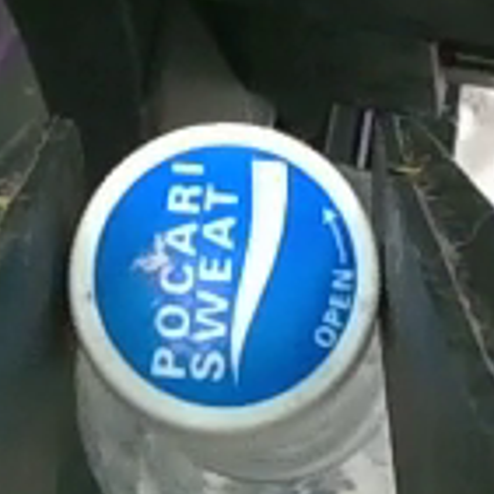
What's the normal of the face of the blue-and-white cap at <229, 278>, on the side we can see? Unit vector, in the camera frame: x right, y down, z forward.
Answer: (-0.08, -0.28, -0.96)
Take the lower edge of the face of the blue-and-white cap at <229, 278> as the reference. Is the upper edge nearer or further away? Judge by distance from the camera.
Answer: Further away.
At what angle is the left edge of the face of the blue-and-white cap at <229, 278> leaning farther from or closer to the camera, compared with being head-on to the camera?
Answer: 5° farther.
